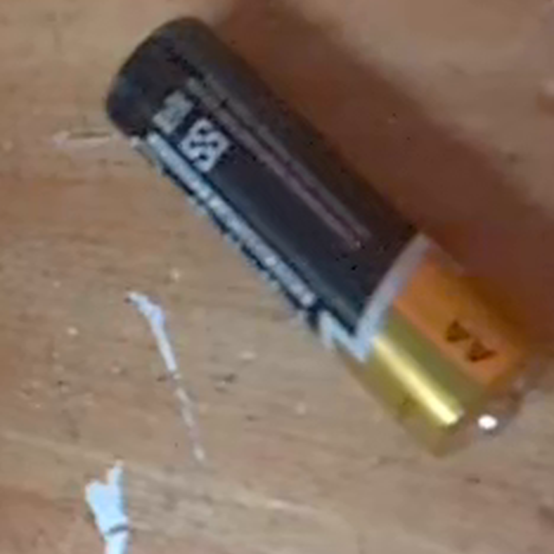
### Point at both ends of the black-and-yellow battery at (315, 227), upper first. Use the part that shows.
(142, 43) and (500, 423)

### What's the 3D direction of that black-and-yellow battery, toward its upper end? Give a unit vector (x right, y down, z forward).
[-0.65, -0.70, 0.30]

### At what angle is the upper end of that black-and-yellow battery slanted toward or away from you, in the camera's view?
18 degrees away from me

